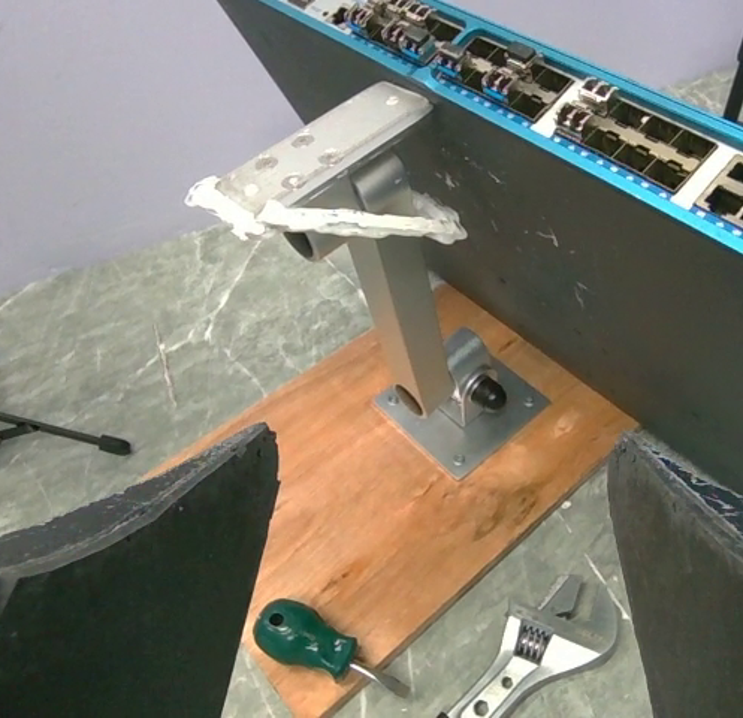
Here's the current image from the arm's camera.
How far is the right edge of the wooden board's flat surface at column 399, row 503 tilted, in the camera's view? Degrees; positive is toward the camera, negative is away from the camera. 7
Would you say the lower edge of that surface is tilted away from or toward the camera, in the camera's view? Toward the camera
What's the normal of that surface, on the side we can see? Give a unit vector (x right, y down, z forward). [-0.13, -0.64, -0.76]
